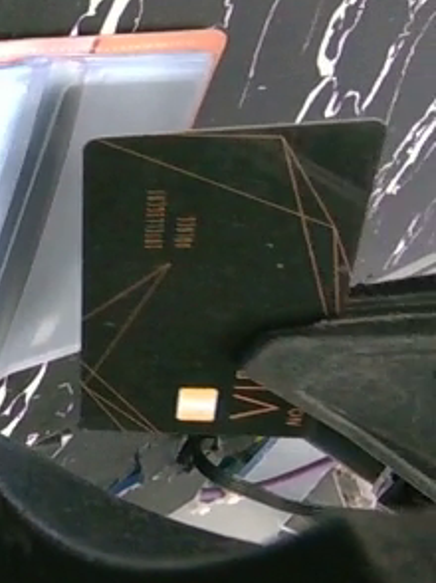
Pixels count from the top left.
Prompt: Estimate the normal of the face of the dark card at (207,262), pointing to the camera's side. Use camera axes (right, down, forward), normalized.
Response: (0.18, 0.56, -0.81)

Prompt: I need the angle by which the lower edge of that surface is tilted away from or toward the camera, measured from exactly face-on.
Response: 33° away from the camera

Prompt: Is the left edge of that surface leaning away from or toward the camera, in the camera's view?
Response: toward the camera

